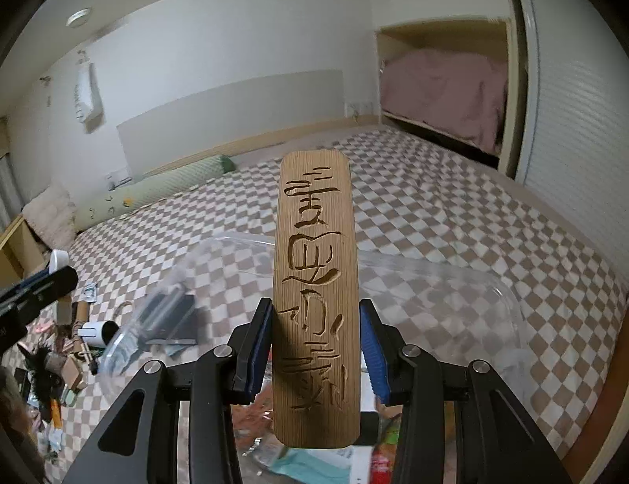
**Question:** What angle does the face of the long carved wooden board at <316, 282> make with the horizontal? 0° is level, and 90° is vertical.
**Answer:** 26°.

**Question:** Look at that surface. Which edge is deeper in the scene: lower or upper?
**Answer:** The upper edge.

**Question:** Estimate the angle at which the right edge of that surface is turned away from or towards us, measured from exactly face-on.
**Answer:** Towards us by 1°.

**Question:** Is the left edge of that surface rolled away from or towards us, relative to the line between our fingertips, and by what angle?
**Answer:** Away from us by 2°.

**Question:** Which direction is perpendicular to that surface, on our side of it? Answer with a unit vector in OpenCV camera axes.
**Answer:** (-0.03, -0.39, -0.92)

